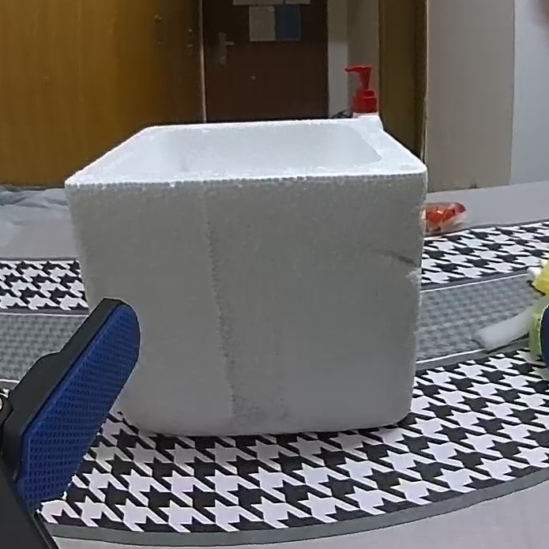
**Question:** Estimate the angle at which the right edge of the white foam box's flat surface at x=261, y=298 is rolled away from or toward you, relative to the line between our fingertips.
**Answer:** 8° away from me

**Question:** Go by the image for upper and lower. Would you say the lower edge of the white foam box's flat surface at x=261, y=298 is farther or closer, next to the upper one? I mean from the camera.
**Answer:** Farther

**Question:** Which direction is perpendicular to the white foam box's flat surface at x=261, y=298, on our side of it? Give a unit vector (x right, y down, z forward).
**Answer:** x=0.03, y=0.45, z=-0.89

